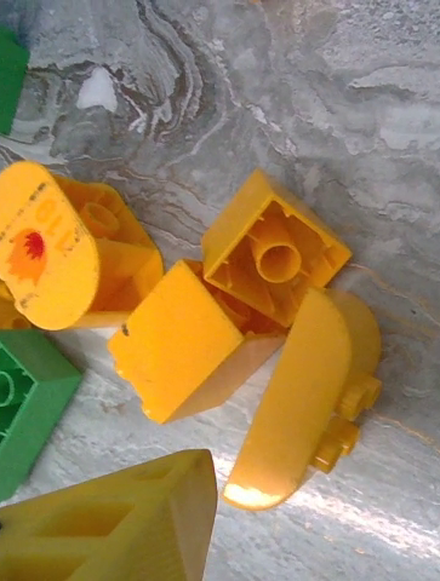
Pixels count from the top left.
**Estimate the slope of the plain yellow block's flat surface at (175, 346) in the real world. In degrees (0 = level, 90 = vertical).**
2 deg

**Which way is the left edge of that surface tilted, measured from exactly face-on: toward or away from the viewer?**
away

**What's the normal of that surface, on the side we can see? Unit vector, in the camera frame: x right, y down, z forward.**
x=-0.53, y=-0.02, z=-0.84

